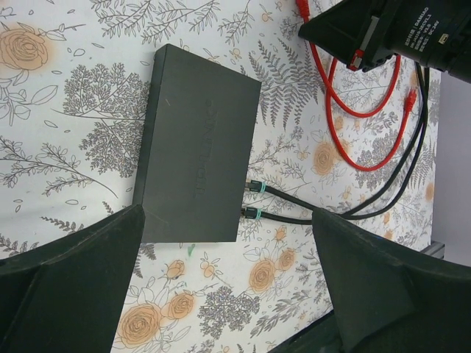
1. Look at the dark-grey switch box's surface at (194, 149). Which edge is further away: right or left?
The right edge.
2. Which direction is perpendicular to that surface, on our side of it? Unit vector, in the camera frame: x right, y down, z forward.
(0.59, 0.10, -0.80)
